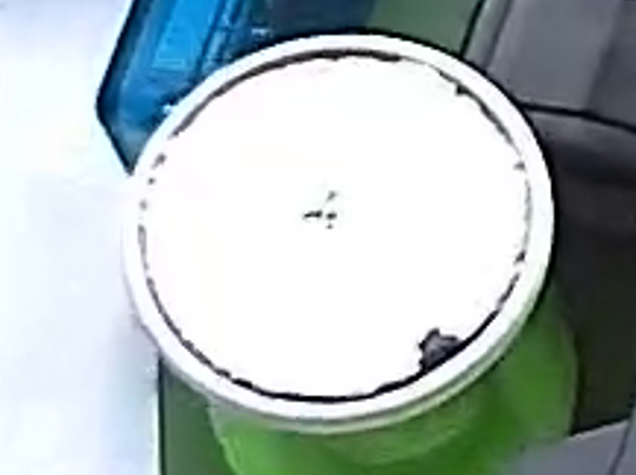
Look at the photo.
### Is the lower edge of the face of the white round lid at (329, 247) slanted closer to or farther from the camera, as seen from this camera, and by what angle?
30 degrees closer

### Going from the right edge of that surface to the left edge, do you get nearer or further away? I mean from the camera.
further away

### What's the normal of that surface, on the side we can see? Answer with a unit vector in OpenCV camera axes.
[-0.19, -0.49, -0.85]

